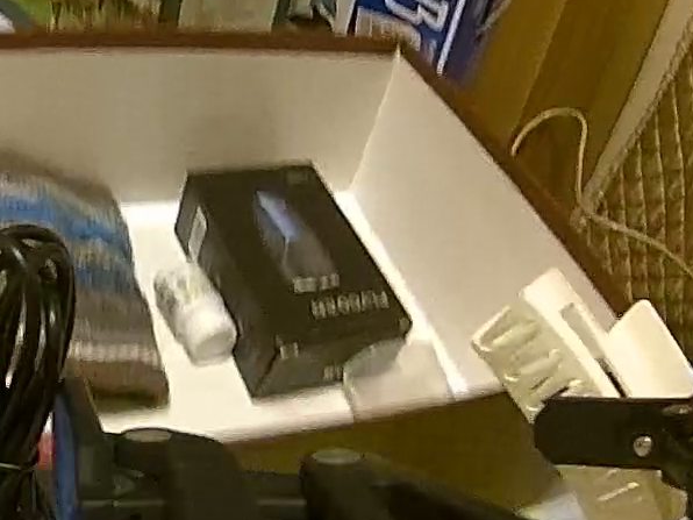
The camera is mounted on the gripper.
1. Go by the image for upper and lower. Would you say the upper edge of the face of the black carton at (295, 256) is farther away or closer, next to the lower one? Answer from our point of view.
Farther away.
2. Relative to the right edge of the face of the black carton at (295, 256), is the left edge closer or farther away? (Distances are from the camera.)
Closer.
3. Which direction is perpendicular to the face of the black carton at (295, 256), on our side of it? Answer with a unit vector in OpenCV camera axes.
[0.28, -0.71, -0.64]
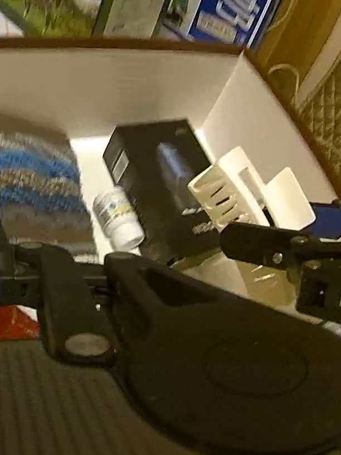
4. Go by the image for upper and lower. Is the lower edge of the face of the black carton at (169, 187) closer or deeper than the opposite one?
Closer.
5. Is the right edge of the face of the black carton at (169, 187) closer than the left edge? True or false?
False.
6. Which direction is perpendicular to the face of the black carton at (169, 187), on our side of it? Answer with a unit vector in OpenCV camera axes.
[0.39, -0.47, -0.79]
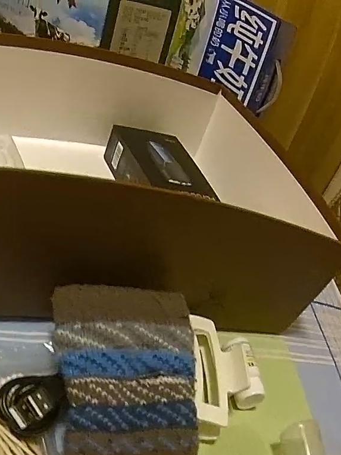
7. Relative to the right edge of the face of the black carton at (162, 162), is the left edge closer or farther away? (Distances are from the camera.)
Closer.
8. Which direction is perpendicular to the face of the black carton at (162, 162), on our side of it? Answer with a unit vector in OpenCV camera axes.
[0.40, -0.72, -0.56]
